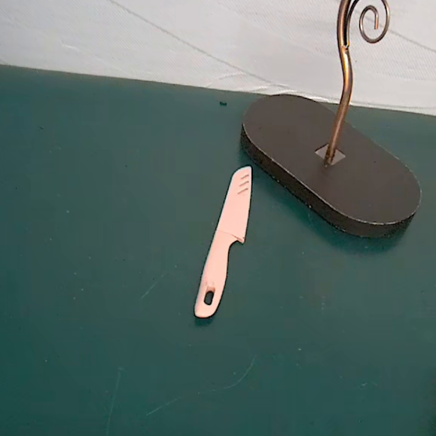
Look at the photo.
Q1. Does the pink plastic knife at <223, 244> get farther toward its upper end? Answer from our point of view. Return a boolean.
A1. true

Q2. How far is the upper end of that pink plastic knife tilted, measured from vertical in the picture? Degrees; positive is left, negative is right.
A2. -17

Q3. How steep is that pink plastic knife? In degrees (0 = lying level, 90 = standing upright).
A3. 0 deg

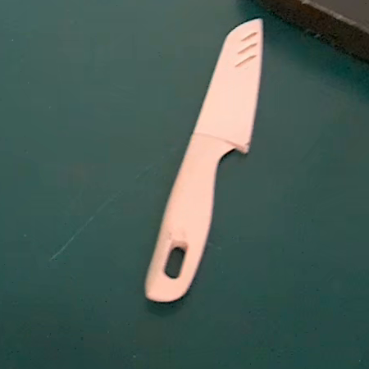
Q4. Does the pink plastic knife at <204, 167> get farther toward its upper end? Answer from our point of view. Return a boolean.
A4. true

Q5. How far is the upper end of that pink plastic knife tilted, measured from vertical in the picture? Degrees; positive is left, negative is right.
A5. -19

